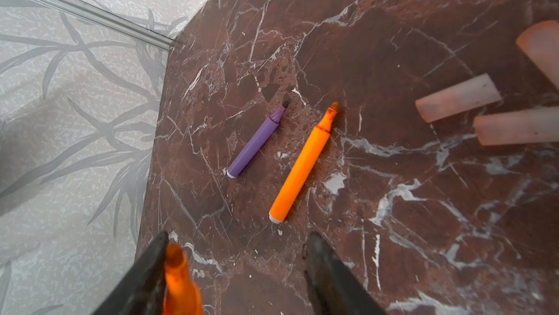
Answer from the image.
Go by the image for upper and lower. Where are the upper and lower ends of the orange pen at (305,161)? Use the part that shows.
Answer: (337,102) and (272,222)
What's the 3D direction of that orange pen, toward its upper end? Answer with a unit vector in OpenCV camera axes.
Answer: (0.47, -0.83, -0.31)
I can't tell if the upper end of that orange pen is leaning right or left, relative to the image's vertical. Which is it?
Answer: Right.
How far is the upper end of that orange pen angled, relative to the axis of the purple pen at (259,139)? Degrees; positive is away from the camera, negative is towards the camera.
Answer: 9
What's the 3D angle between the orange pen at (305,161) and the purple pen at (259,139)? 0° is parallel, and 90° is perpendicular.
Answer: 17 degrees.
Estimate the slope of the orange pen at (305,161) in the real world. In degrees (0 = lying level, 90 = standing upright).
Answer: 1 degree.
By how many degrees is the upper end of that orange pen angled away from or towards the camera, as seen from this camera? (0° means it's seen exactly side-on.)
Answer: 17 degrees towards.
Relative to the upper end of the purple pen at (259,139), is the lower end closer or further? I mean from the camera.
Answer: Further.
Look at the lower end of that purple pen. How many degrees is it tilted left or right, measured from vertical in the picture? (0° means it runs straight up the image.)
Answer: 38 degrees left.
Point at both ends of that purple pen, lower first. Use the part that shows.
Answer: (229,176) and (288,101)
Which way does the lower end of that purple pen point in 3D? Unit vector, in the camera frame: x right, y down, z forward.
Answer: (-0.61, 0.64, 0.47)
